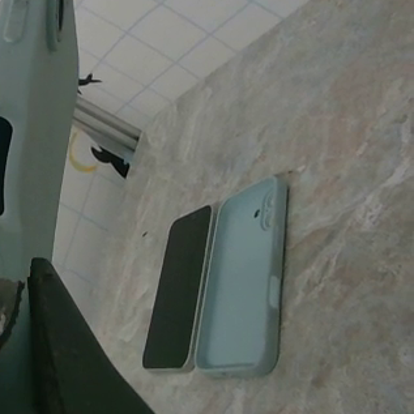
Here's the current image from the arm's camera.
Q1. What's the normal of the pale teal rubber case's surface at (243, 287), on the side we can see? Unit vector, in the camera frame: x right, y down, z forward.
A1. [-0.79, -0.42, -0.44]

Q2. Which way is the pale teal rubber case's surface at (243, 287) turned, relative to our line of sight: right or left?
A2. left

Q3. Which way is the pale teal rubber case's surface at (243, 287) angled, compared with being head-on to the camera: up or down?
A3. up

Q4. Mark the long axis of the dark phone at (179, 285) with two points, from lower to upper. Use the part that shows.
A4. (161, 374) and (195, 202)

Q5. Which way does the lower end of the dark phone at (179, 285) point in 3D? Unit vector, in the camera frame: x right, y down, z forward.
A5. [-0.17, 0.86, -0.48]

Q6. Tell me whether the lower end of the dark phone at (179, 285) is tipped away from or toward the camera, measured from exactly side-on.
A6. toward

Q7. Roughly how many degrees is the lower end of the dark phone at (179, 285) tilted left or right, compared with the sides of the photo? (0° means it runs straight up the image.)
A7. 11 deg left

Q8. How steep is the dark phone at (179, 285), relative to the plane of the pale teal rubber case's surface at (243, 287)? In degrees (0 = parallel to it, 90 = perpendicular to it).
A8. 1 deg

